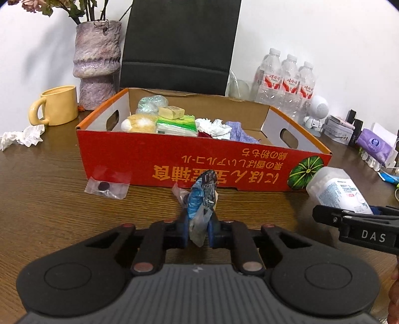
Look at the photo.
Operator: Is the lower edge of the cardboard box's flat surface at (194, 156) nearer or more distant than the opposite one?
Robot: more distant
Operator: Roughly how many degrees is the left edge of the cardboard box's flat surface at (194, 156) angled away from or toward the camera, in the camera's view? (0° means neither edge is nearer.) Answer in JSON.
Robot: {"direction": "toward", "degrees": 5}
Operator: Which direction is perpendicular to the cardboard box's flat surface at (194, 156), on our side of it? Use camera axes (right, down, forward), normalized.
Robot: (0.09, 0.59, -0.80)
